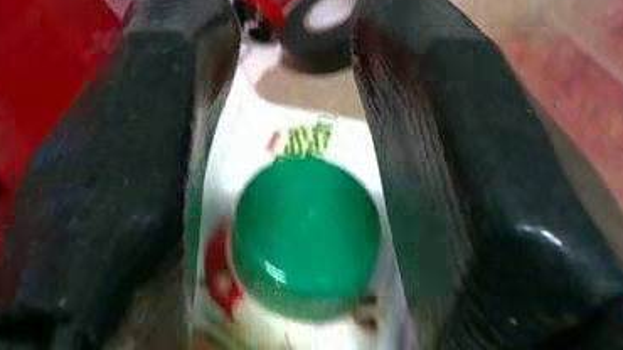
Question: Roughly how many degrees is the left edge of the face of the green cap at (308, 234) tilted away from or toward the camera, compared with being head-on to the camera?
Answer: 7 deg toward

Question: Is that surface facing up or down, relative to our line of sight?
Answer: up

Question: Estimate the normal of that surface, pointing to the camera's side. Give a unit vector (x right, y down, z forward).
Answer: [0.10, -0.53, -0.84]

